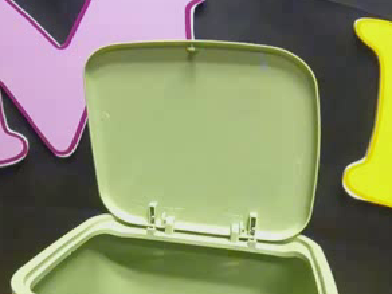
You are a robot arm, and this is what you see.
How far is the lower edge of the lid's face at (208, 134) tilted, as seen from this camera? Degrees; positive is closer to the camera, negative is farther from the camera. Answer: -5
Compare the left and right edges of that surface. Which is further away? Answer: the left edge
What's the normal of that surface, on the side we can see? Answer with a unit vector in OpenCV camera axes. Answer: (-0.18, 0.12, -0.98)
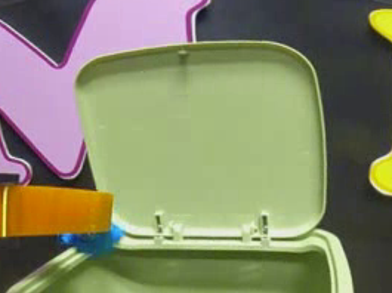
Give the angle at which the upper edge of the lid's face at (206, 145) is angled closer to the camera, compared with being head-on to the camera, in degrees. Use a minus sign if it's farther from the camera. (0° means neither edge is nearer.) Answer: 5
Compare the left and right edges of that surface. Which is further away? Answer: the left edge
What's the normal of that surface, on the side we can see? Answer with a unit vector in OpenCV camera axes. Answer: (-0.23, 0.08, -0.97)
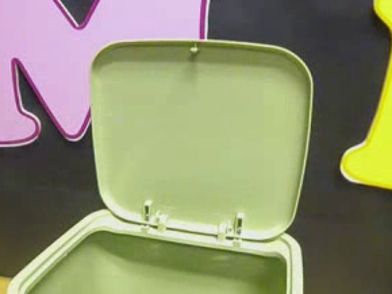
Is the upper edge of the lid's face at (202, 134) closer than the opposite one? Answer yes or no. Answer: yes
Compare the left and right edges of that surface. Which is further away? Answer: the left edge
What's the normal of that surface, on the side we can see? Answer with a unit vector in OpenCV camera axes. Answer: (-0.23, 0.24, -0.94)
